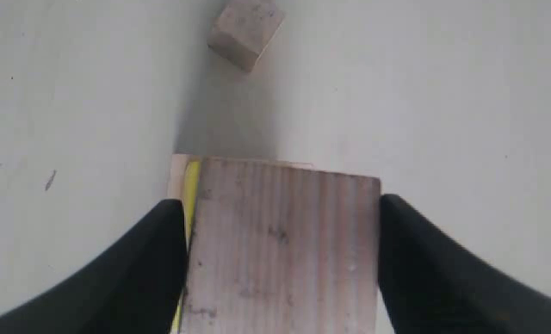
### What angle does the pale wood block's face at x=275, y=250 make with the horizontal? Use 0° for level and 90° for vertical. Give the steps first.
Normal (right, down, forward): [0.05, -0.12, -0.99]
Up: [0.24, -0.11, -0.96]
Result: 11 deg

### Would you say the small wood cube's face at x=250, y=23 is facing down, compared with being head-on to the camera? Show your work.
Normal (right, down, forward): [0.20, -0.09, -0.98]
Result: no

